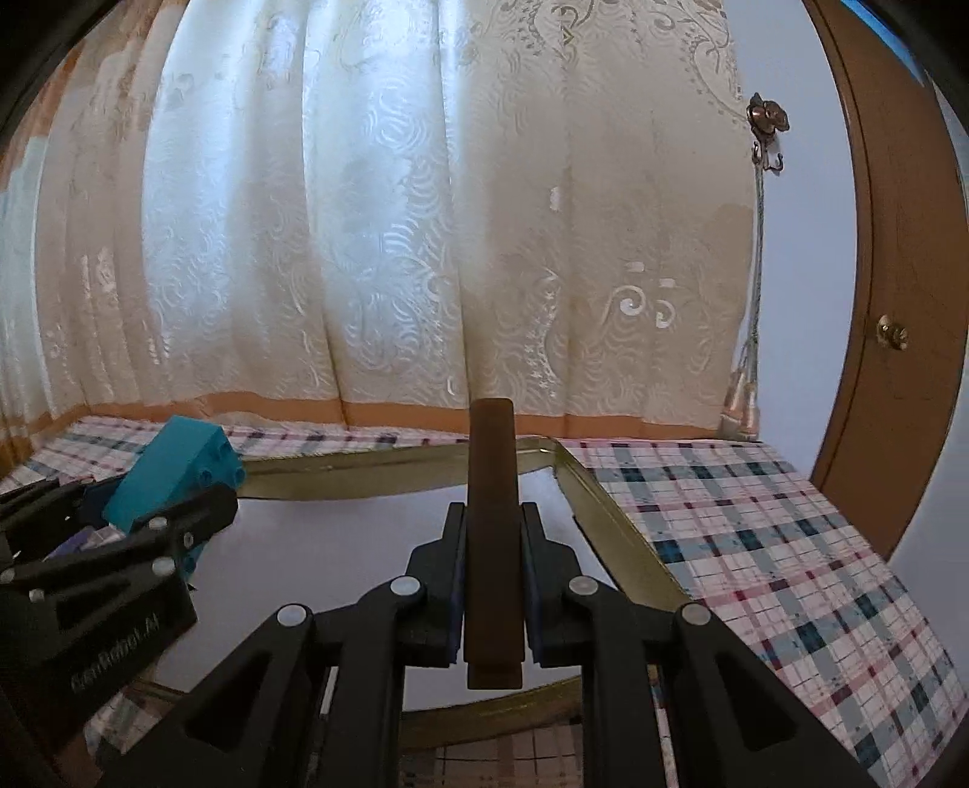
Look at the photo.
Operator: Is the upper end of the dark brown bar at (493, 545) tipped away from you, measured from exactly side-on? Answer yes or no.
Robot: Yes
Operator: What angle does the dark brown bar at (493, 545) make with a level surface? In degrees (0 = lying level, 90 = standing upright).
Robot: 24 degrees
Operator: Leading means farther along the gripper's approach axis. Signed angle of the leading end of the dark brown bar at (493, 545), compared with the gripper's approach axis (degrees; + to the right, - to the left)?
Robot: 0
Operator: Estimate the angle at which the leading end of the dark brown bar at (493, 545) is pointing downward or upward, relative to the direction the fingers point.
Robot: 33 degrees upward
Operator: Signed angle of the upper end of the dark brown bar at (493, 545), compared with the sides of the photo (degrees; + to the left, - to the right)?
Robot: 0
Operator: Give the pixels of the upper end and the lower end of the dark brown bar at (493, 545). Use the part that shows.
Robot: (492, 399) and (493, 689)
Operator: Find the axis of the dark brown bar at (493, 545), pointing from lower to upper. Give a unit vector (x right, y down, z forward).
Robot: x=0.01, y=-0.70, z=0.71
